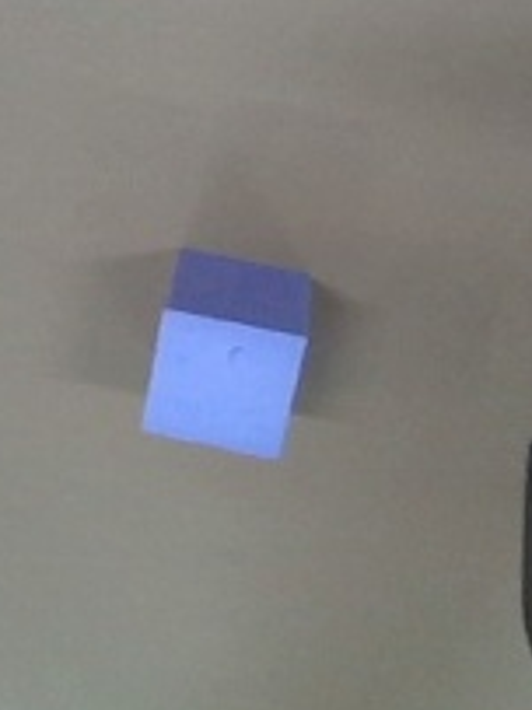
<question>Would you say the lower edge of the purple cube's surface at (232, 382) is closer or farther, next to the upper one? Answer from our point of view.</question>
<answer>farther</answer>
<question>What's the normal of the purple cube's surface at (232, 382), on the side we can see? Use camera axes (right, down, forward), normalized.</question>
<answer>[-0.05, 0.47, -0.88]</answer>
